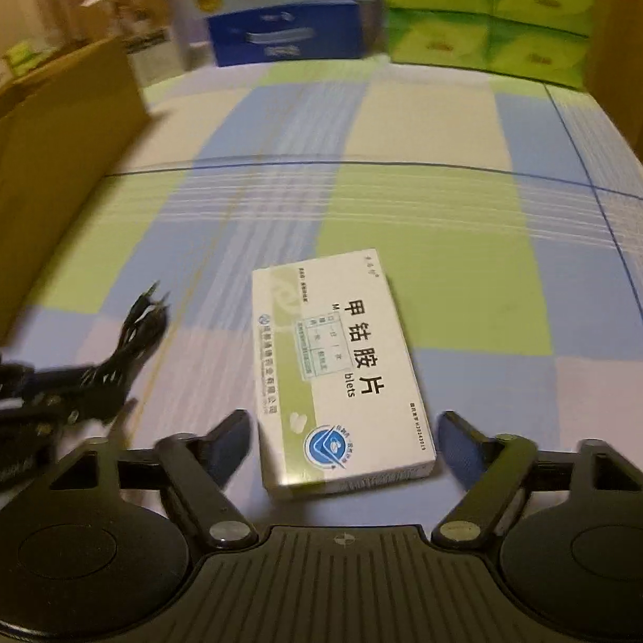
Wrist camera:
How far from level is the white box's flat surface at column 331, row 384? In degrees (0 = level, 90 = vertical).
1 degree.
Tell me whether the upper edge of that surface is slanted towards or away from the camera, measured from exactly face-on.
Away.
